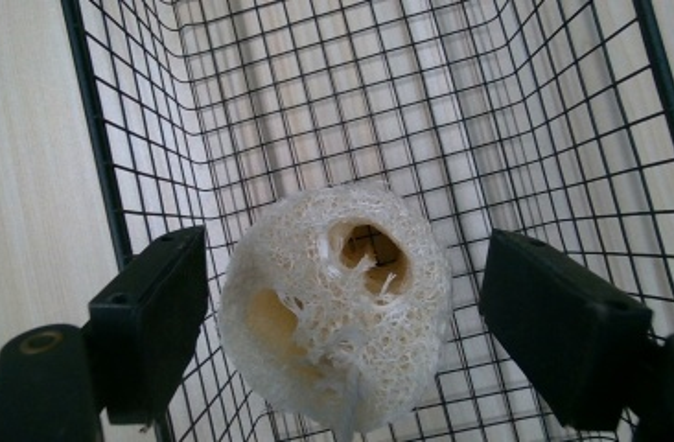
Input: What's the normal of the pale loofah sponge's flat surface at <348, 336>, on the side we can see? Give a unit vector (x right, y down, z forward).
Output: (-0.14, -0.19, -0.97)
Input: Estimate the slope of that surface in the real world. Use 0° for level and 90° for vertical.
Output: 12 degrees
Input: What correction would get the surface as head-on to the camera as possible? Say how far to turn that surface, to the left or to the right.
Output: turn it right by 6 degrees
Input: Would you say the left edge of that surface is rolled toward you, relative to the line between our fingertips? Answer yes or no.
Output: no
